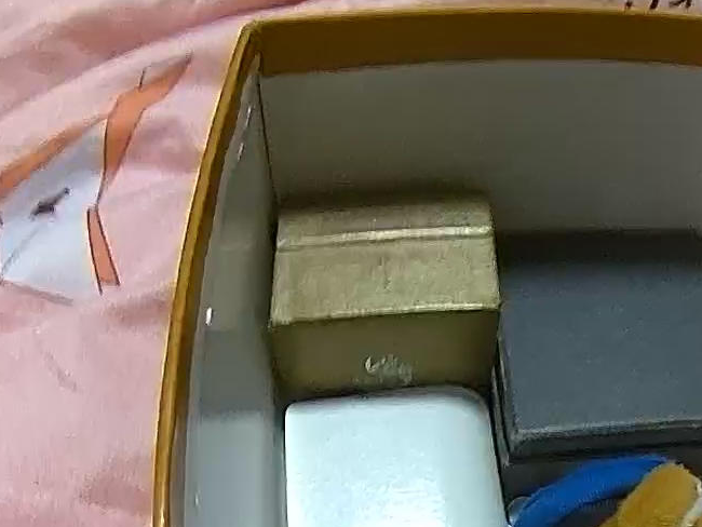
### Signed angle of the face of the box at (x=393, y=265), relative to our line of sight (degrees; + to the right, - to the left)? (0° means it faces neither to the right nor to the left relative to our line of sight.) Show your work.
Normal (right, down, forward): (-0.05, -0.64, -0.77)
Result: 0

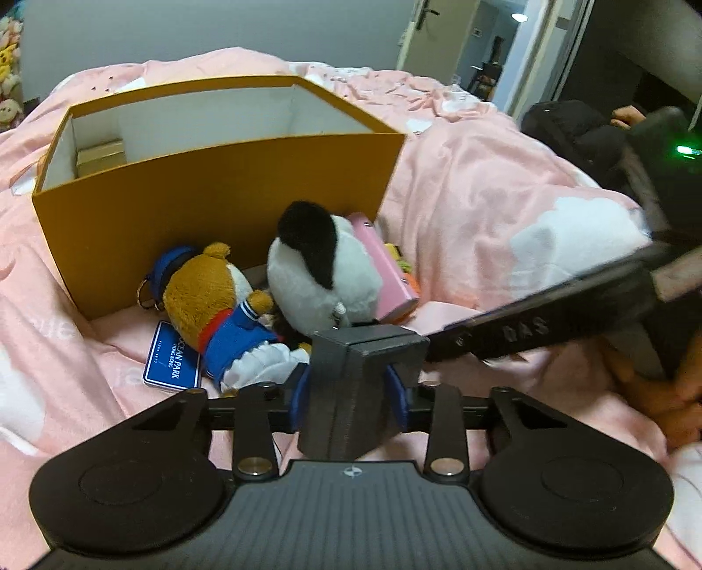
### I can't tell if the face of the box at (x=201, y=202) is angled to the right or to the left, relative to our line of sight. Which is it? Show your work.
Normal (right, down, forward): (0.57, 0.66, -0.49)
Result: Right

